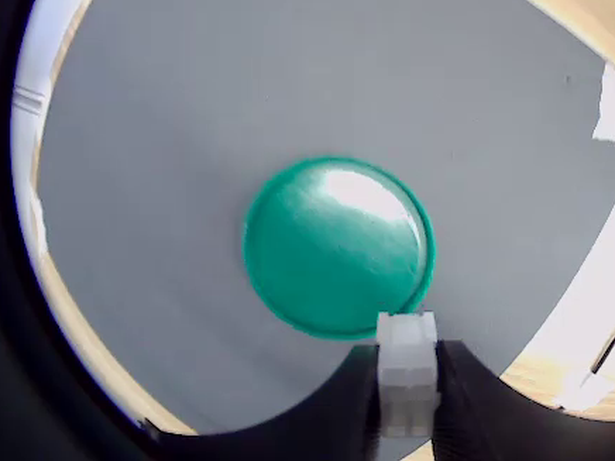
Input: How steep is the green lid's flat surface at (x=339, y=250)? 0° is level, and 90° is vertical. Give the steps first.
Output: Normal (right, down, forward): [-0.19, 0.11, -0.98]
Up: [-0.19, 0.11, -0.98]
Result: 0°
